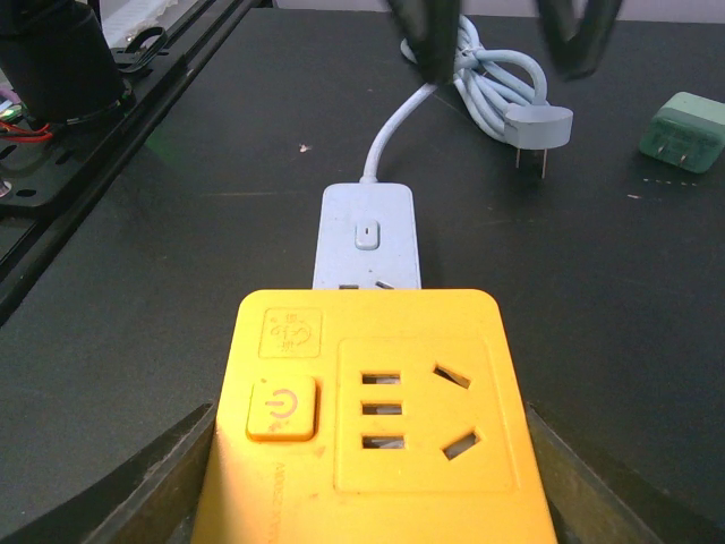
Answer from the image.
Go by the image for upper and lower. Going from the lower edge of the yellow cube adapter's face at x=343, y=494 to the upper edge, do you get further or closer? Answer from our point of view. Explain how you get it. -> Normal (right, down, forward): [0.01, -0.64, -0.77]
Result: further
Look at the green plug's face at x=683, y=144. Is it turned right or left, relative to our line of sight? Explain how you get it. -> Normal (right, down, forward): [-0.67, 0.59, -0.46]
Result: left
